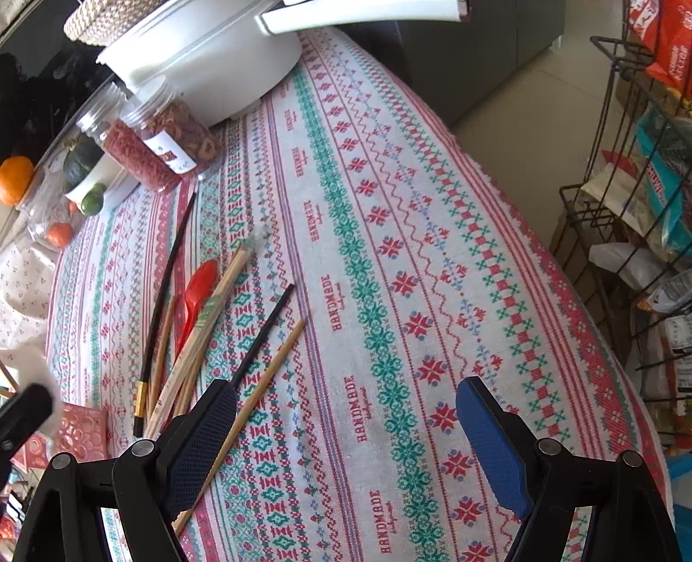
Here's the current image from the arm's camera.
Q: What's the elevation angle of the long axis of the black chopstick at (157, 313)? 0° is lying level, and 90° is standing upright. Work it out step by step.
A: Ends: lower (137, 437); upper (195, 192)
Axis, upper to lower (right, down, forward): [-0.09, 0.92, -0.39]
Up: [-0.29, -0.39, -0.87]
Result: 0°
